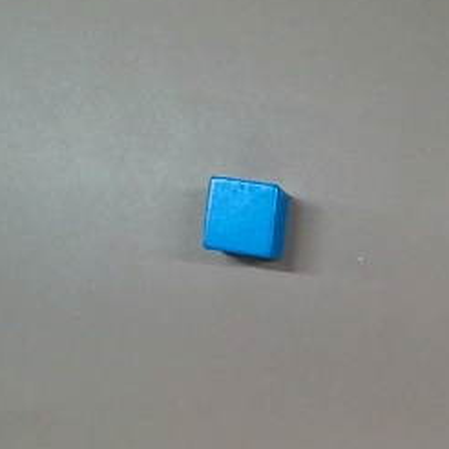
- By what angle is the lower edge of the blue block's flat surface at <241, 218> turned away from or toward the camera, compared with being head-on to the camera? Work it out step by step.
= Normal (right, down, forward): x=-0.21, y=-0.07, z=-0.98
Result: 4° toward the camera
